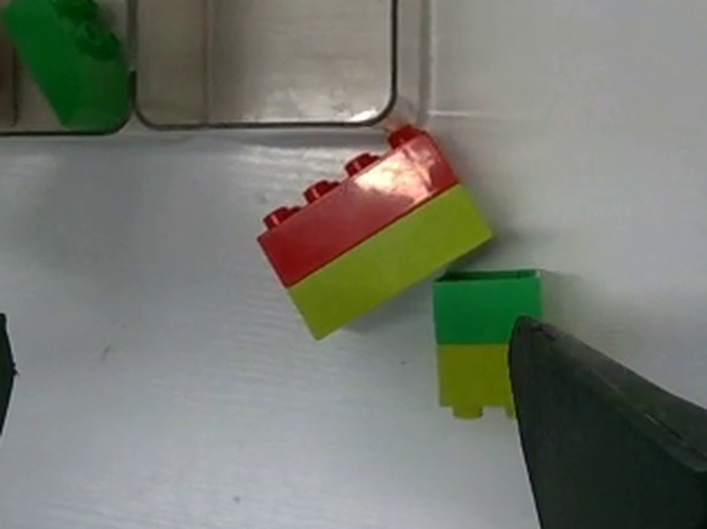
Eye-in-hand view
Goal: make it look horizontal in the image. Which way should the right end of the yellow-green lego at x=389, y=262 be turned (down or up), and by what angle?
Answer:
Turn it 30° down.
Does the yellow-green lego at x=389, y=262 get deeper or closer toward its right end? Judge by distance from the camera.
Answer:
Closer.
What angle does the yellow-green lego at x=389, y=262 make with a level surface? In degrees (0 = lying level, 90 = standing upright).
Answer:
0°.
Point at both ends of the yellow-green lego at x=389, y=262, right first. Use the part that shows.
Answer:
x=478, y=211 and x=300, y=314
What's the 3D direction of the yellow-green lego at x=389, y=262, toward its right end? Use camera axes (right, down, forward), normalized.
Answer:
x=0.84, y=-0.49, z=-0.23
